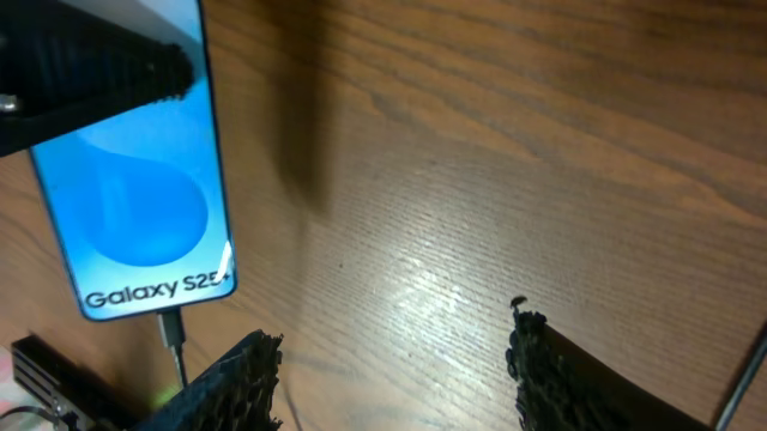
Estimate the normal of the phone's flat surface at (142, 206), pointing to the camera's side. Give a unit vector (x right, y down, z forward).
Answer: x=0.41, y=0.38, z=-0.83
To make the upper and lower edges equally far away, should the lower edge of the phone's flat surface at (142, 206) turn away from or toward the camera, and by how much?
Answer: Turn it 21° toward the camera
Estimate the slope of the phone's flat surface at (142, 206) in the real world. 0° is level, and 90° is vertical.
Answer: 49°
